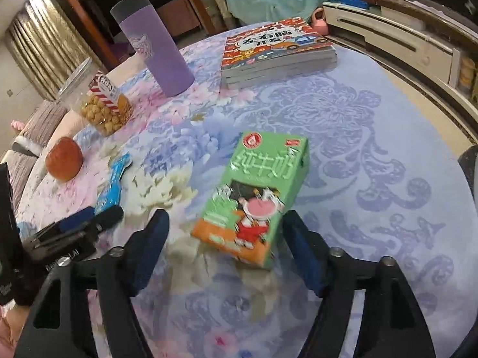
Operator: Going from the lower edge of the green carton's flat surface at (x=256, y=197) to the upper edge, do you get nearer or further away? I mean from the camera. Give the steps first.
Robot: Normal (right, down, forward): x=-0.35, y=-0.47, z=-0.81
Result: Further away
